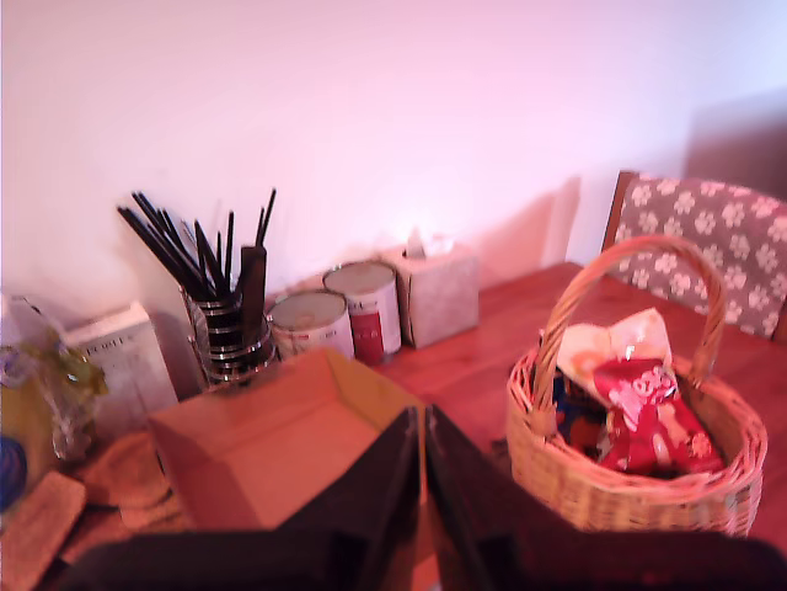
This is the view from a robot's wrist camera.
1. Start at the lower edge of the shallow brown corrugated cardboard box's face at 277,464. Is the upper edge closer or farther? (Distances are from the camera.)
Farther.
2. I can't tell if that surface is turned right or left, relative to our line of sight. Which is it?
Left.
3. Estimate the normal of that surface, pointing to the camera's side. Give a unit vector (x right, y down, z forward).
[-0.14, -0.91, -0.40]
